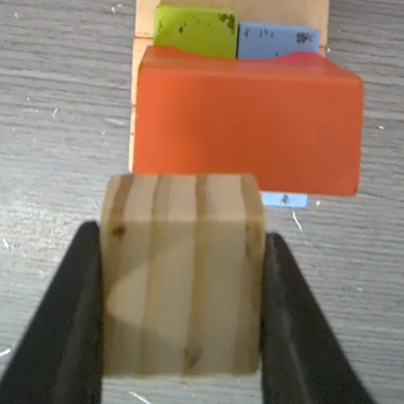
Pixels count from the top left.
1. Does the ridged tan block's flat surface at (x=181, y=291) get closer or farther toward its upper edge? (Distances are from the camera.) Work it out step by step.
Normal (right, down, forward): (0.02, 0.38, -0.92)
Result: closer
